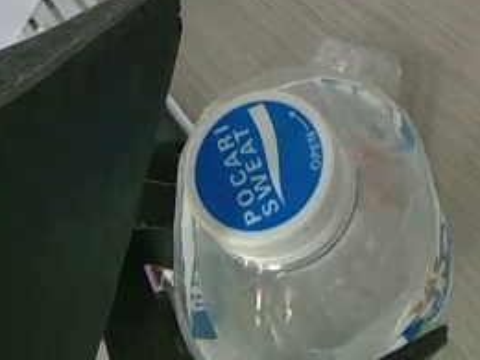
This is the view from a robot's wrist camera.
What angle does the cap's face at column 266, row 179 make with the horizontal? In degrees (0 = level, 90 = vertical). 33 degrees
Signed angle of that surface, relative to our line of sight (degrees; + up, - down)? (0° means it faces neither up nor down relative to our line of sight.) 8
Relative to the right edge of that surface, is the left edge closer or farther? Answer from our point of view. farther
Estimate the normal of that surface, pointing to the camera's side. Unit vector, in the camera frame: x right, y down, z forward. [-0.23, -0.14, -0.96]
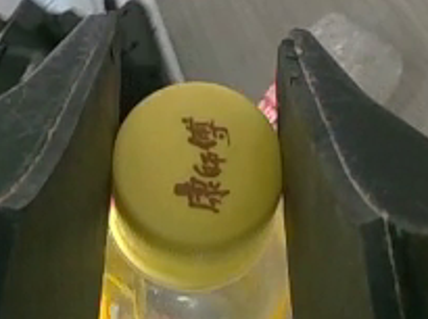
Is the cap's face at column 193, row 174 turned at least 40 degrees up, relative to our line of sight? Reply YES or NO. NO
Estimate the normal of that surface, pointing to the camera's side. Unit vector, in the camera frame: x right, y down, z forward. [0.02, -0.36, -0.93]
